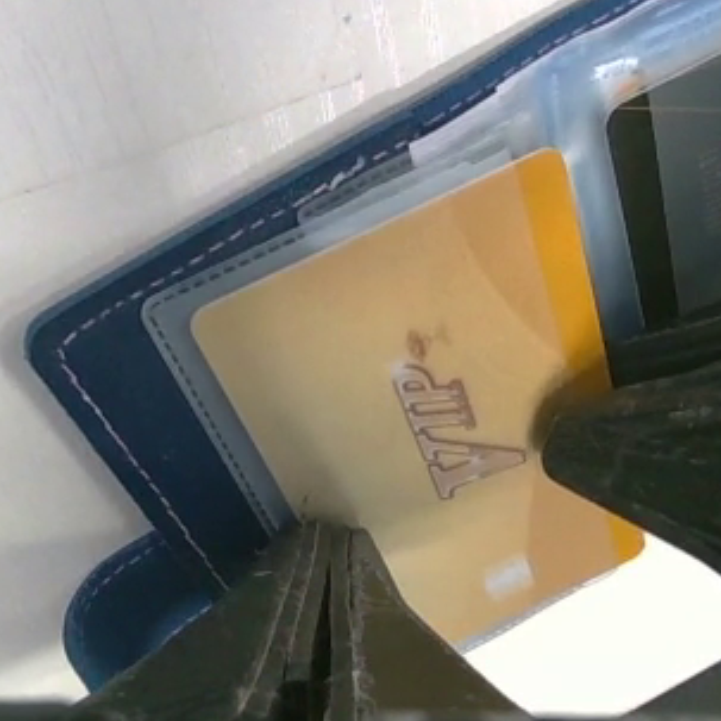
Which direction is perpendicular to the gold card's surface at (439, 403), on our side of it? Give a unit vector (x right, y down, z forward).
x=0.27, y=0.49, z=-0.83

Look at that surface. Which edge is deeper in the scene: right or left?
Right

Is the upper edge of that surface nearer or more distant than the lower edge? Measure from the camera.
Nearer

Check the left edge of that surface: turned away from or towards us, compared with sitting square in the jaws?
Towards

